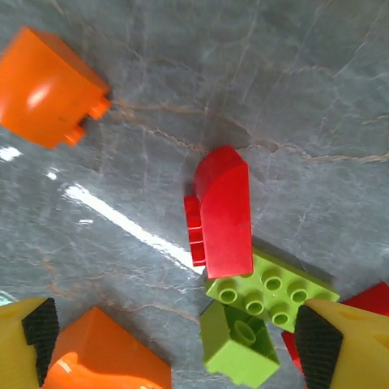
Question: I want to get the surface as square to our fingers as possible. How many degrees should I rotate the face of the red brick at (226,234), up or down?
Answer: turn it down by 6 degrees

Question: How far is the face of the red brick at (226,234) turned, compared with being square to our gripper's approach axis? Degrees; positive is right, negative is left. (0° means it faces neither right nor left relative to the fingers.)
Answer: 1

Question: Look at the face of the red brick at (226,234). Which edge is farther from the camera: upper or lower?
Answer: lower

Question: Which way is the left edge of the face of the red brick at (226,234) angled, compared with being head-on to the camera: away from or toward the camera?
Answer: toward

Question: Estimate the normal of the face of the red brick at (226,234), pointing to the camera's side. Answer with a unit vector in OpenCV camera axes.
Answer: x=0.07, y=0.34, z=-0.94

